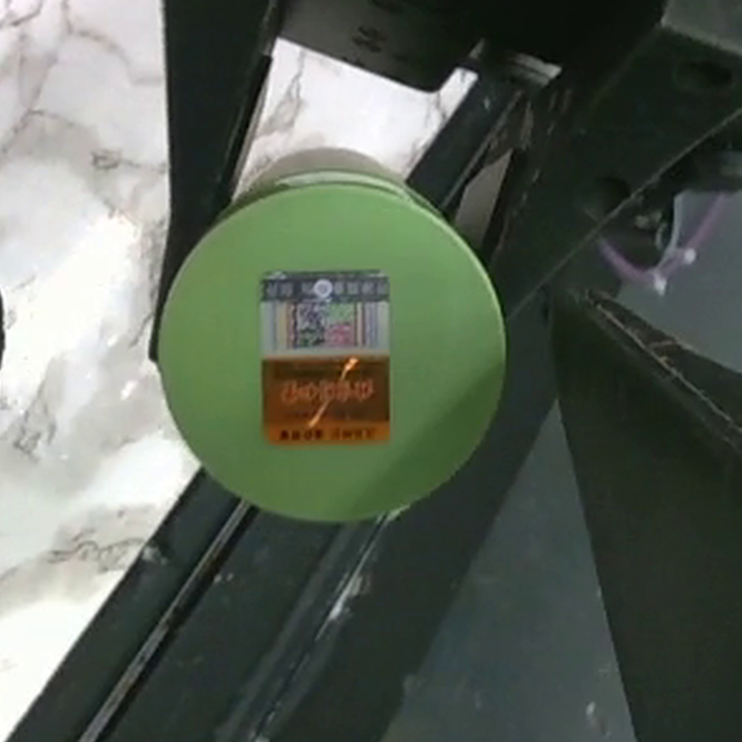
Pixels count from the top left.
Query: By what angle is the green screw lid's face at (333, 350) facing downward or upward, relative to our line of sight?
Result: Down by 12°.
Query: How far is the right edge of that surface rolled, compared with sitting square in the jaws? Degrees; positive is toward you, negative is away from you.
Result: -3
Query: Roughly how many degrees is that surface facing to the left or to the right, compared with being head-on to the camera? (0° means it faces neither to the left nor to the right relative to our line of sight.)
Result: Right by 4°.
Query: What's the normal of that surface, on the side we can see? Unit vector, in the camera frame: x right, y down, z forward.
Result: x=0.10, y=0.23, z=-0.97
